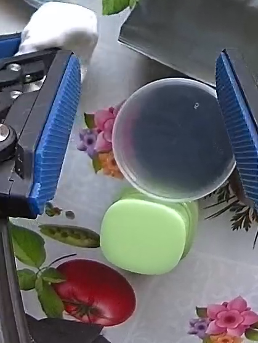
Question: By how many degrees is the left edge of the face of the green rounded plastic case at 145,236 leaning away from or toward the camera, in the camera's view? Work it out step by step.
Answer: Normal (right, down, forward): x=-0.26, y=0.17, z=-0.95
Result: 14 degrees away from the camera

